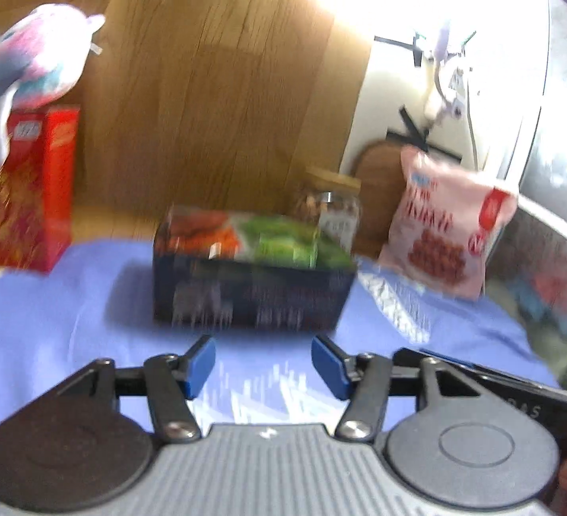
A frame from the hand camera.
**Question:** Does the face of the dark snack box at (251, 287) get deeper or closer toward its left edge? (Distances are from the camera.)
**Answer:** Closer

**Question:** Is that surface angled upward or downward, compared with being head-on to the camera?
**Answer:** Down

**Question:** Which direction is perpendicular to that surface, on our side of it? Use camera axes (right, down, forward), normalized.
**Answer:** (0.26, 0.42, -0.87)

